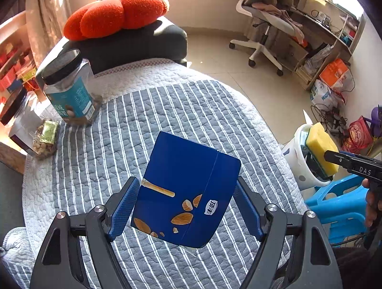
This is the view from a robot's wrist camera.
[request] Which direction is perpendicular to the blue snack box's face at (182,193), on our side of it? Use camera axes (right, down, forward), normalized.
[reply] [0.03, -0.07, -1.00]
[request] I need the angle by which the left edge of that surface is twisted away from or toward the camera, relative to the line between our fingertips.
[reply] 1 deg away from the camera.
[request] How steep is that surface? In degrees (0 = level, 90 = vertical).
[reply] 24 deg.
